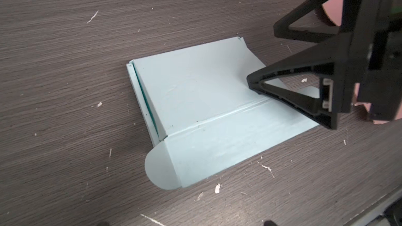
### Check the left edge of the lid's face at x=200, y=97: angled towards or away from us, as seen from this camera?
towards

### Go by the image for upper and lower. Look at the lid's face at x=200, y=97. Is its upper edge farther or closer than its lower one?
farther

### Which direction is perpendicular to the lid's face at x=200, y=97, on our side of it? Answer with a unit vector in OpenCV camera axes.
(0.11, -0.68, -0.73)

